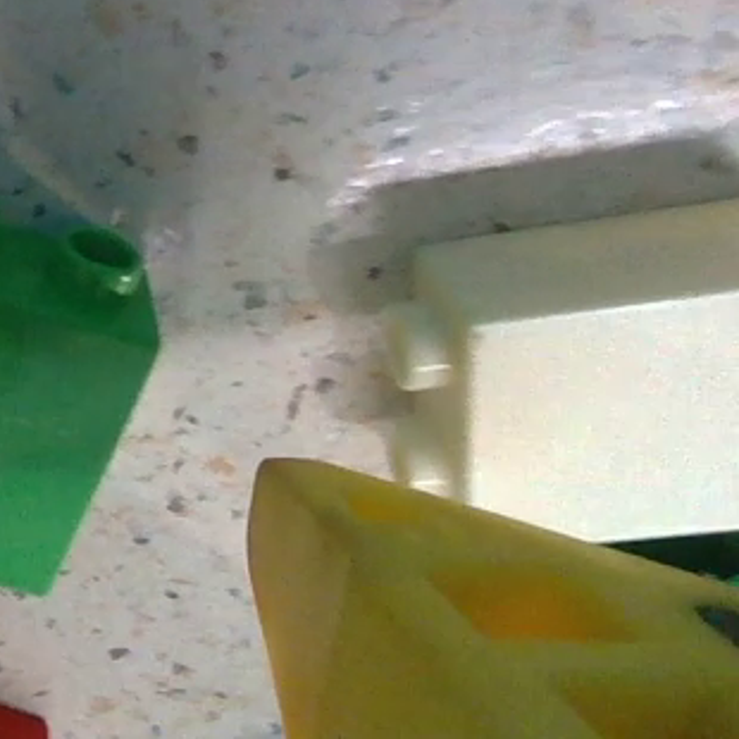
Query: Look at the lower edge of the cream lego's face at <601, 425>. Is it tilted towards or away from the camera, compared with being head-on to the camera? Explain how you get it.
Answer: Normal (right, down, forward): [0.28, 0.59, -0.76]
Result: away from the camera
